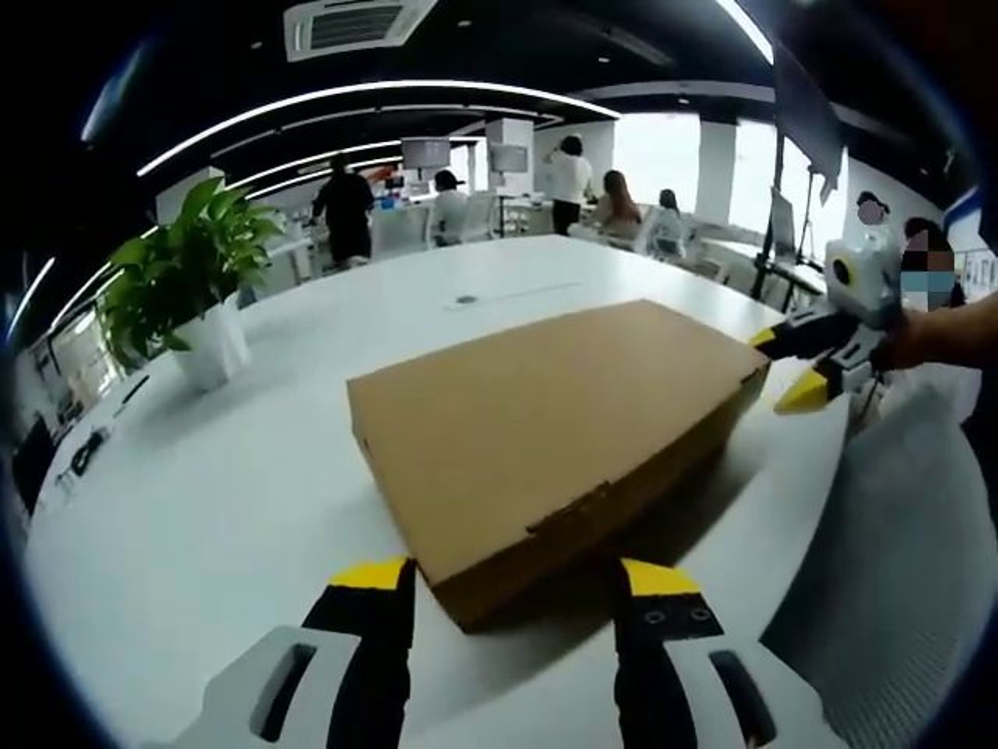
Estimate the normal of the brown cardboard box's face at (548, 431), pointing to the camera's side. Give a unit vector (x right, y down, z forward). (-0.05, -0.84, -0.54)
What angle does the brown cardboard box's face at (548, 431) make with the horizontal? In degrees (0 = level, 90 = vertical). 1 degree
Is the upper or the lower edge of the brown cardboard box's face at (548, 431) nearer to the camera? the lower edge
